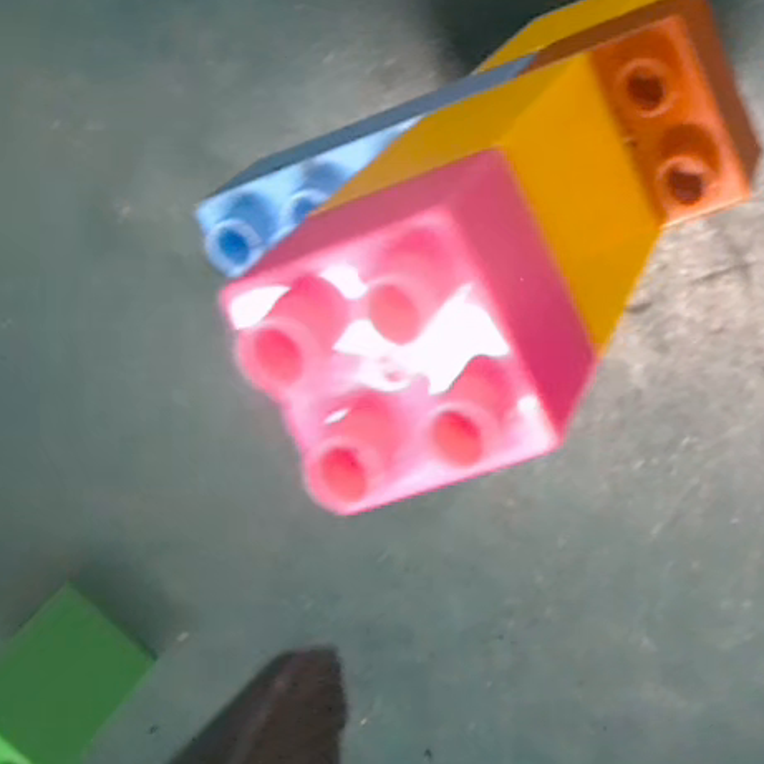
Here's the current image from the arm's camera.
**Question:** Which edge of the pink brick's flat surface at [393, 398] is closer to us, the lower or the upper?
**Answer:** Upper

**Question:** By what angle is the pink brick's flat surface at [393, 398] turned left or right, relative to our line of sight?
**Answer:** Left by 24 deg

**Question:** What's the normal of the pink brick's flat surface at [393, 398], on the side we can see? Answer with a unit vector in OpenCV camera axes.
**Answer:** [-0.38, 0.36, -0.85]

